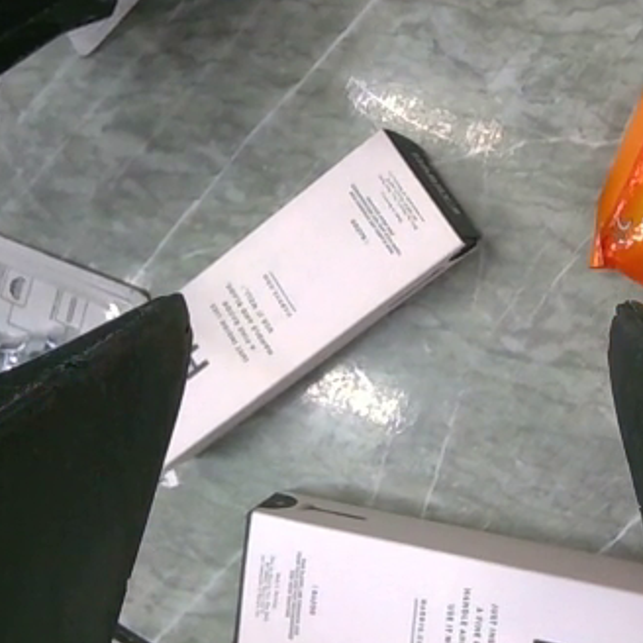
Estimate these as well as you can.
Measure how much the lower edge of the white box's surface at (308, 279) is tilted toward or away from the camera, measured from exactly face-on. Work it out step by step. Normal (right, down, forward): (-0.40, 0.05, -0.92)
Result: 0 degrees.
